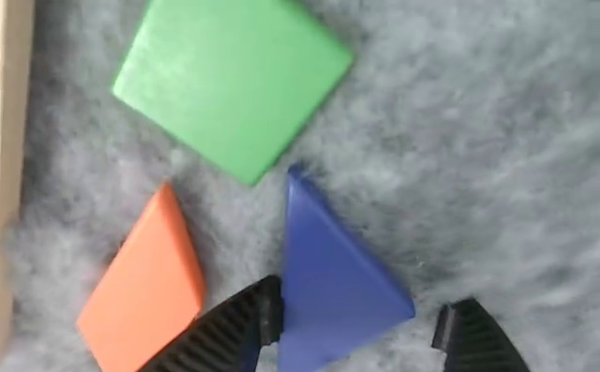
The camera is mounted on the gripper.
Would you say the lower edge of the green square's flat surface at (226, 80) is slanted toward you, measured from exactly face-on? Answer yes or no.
no
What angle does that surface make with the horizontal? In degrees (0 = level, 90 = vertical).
2°
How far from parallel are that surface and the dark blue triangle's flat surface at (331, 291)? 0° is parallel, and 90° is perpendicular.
1°
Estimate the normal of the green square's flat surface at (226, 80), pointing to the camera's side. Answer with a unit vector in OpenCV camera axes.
x=-0.06, y=0.40, z=-0.91
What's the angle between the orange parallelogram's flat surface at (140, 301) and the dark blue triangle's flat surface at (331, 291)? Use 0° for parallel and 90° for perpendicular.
2°
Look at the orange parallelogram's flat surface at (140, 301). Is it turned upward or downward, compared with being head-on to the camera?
downward
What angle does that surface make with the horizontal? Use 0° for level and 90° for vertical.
3°
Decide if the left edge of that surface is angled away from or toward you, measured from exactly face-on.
away from me
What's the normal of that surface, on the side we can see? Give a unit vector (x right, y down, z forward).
x=-0.08, y=0.40, z=-0.91
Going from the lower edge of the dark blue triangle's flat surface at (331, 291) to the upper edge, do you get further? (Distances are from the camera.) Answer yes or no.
no
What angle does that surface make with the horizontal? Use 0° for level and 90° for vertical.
1°
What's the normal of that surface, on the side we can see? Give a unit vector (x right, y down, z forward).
x=-0.05, y=0.42, z=-0.91
